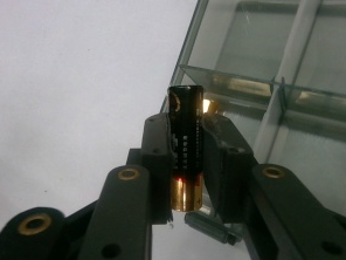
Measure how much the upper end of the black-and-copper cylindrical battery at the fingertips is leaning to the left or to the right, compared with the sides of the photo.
left by 2°
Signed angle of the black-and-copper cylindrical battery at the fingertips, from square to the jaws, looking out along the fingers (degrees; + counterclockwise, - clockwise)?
3
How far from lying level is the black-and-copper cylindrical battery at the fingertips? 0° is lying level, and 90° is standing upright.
20°
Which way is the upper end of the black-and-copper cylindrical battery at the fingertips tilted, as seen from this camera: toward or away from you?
toward
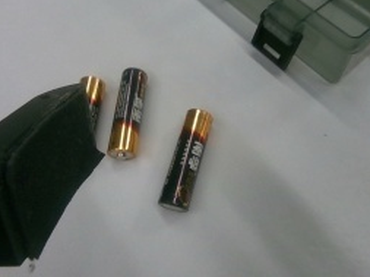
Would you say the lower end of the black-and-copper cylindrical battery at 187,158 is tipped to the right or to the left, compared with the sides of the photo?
left
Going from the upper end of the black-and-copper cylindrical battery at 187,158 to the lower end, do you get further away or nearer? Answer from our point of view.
nearer
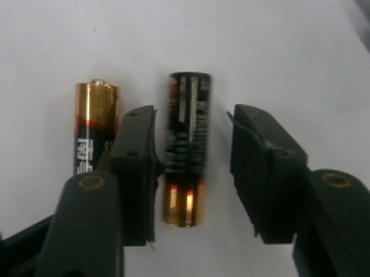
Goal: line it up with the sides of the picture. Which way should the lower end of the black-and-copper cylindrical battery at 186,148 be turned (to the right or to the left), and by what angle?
turn it right by 5°
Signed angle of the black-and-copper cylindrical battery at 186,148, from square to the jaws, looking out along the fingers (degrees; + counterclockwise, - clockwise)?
-4
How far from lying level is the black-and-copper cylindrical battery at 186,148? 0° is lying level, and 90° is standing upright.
0°
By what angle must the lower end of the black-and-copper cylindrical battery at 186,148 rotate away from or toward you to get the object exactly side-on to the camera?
turn it toward me by 8°
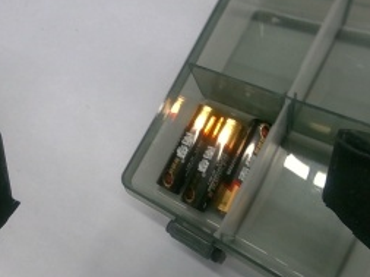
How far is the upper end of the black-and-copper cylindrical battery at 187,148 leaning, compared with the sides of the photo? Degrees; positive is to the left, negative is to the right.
-27
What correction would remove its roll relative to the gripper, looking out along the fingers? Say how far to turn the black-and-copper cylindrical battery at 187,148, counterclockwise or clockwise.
turn it CCW by 30°
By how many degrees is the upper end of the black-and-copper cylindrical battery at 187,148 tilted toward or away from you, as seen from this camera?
away by 11°
